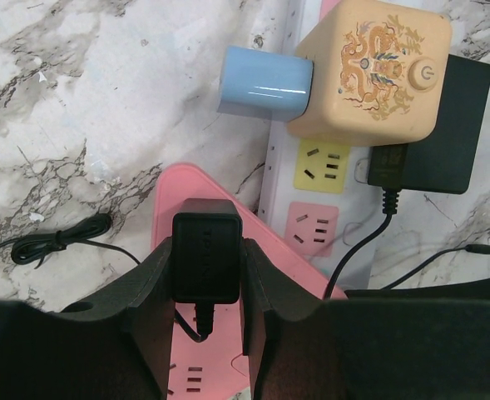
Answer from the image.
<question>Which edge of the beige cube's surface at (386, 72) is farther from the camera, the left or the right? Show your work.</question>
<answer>Normal (right, down, forward): (0.17, 0.13, -0.98)
Result: right</answer>
